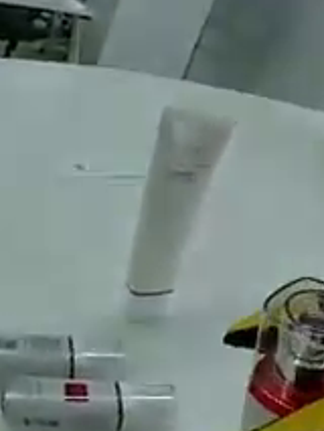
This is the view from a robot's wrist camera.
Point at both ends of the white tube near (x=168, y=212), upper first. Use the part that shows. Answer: (x=201, y=111) and (x=142, y=315)
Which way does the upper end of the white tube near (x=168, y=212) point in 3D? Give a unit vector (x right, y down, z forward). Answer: x=0.24, y=-0.86, z=-0.45
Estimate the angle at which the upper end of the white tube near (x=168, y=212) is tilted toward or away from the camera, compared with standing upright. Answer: away by 2°
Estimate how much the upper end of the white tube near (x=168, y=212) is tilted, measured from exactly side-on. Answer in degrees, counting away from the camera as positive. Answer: -28
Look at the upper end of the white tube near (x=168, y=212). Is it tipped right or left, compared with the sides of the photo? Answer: right
